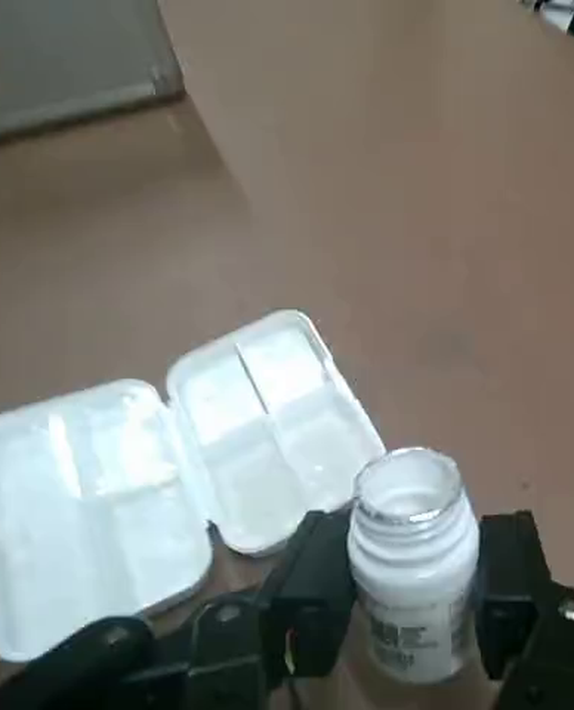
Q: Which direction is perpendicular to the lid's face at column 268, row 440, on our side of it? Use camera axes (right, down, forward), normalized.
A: x=-0.30, y=-0.58, z=-0.76
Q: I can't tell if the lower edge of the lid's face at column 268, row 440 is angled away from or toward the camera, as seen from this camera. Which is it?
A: Toward the camera.
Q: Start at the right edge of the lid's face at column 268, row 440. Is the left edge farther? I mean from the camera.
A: Yep.
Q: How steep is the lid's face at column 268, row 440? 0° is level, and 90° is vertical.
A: 7°.
